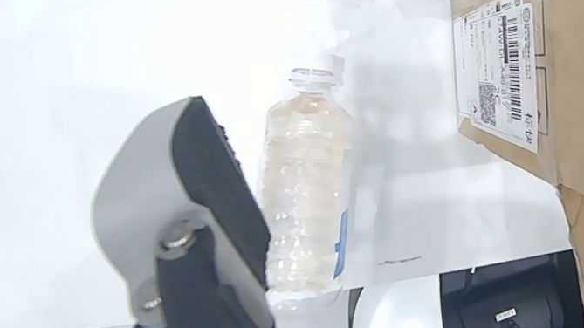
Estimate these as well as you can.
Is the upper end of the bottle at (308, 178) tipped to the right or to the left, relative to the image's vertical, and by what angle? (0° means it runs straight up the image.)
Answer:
1° right.
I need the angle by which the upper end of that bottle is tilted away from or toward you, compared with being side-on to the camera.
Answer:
5° toward.
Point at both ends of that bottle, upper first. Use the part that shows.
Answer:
(312, 53) and (306, 312)
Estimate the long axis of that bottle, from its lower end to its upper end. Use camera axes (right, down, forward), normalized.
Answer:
x=0.01, y=-1.00, z=-0.05
